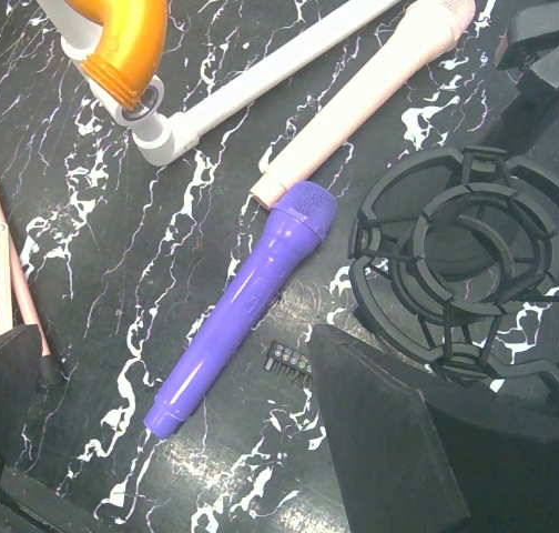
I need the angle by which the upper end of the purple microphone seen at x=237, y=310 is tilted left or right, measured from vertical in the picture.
34 degrees right

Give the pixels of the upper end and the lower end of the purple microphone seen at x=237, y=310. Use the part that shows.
x=320, y=186 and x=154, y=433

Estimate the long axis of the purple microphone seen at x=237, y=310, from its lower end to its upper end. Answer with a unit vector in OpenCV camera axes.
(0.55, -0.83, 0.08)

